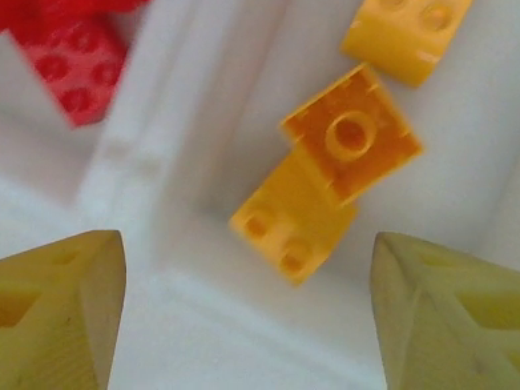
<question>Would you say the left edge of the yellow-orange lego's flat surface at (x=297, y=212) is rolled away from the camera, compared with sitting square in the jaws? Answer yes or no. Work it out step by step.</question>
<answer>Normal (right, down, forward): [0.21, -0.18, -0.96]
Line between the fingertips: [1.00, 0.00, 0.03]
Result: No</answer>
